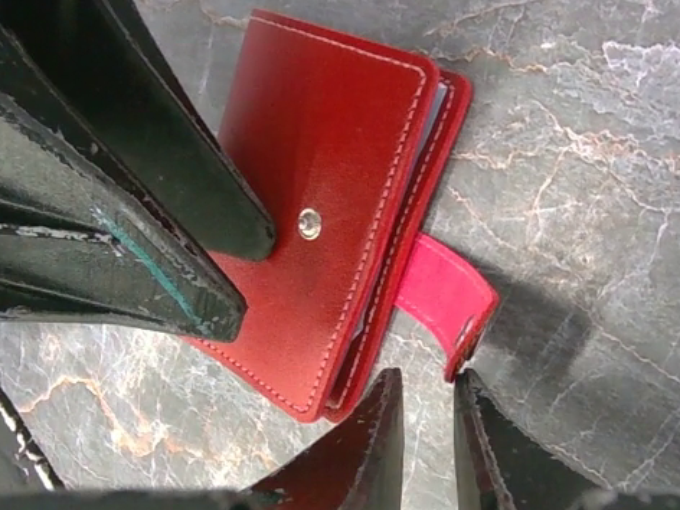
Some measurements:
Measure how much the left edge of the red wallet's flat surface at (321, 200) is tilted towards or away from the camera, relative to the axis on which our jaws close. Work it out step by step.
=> Normal (right, down, forward): x=-0.64, y=-0.03, z=-0.77
Line between the fingertips: x=0.99, y=-0.01, z=-0.15
Result: 31° away from the camera.
